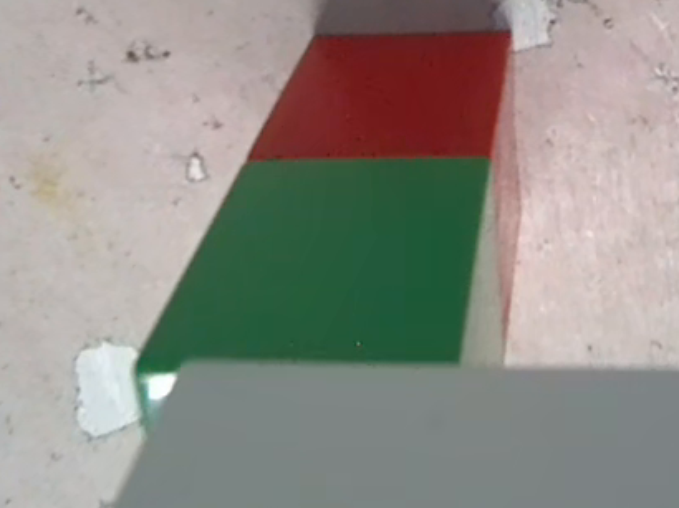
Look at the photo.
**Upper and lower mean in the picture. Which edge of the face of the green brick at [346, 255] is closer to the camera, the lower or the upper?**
lower

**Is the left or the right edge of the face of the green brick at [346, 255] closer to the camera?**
right

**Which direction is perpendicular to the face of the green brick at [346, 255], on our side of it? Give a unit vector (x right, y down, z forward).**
x=-0.12, y=-0.80, z=-0.58

